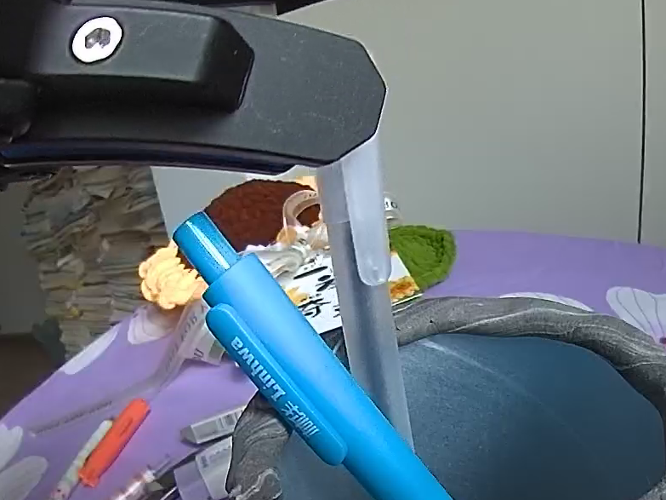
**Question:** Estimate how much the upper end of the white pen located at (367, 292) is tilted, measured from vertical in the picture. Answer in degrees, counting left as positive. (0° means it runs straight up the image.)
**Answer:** 8

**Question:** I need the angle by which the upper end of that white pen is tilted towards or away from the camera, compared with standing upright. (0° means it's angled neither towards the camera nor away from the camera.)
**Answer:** Away from the camera by 6 deg

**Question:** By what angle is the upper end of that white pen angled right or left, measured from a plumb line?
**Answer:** Right by 3 deg

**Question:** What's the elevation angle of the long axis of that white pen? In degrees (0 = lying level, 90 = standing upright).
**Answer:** 83 deg

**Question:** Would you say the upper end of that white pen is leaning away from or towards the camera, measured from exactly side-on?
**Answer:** Towards the camera

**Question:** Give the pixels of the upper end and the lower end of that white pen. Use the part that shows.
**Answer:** (350, 139) and (391, 445)

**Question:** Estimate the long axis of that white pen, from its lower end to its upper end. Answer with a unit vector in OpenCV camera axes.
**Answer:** [-0.16, -0.97, -0.17]

